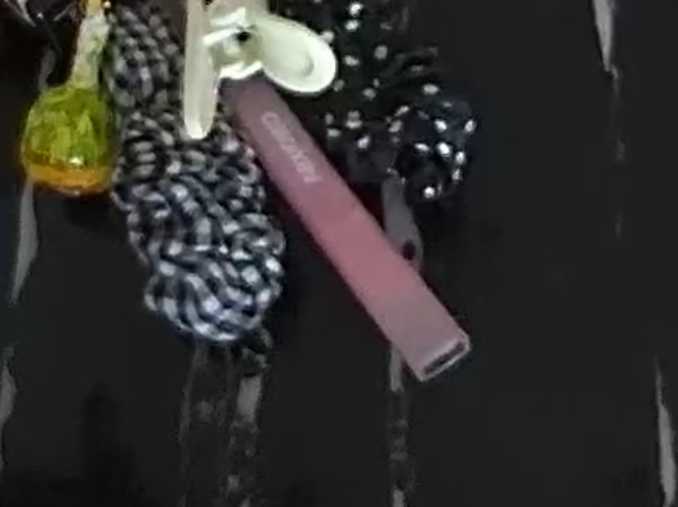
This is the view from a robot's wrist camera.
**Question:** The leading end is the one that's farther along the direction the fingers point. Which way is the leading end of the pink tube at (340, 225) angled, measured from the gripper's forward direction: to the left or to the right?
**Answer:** To the left

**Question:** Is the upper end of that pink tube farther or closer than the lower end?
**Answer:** Farther

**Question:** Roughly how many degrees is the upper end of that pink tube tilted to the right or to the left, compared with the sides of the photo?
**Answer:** To the left by 36°

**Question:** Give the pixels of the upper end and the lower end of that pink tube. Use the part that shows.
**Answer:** (236, 77) and (448, 369)

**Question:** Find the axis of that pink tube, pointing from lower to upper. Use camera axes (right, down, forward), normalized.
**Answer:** [-0.53, -0.77, 0.35]

